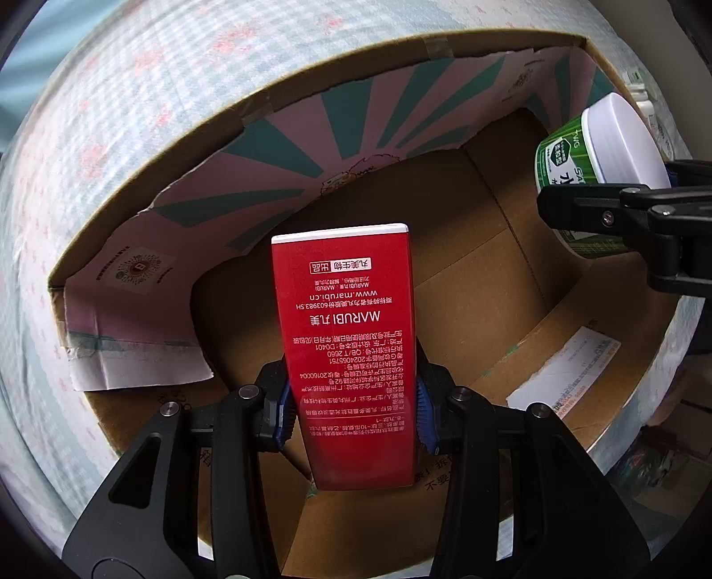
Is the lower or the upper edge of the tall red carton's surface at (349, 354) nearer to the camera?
Upper
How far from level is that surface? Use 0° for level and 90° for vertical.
5 deg
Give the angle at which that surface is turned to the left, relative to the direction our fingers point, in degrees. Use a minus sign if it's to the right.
0
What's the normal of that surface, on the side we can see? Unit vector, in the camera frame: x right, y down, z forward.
(0.01, 0.14, -0.99)
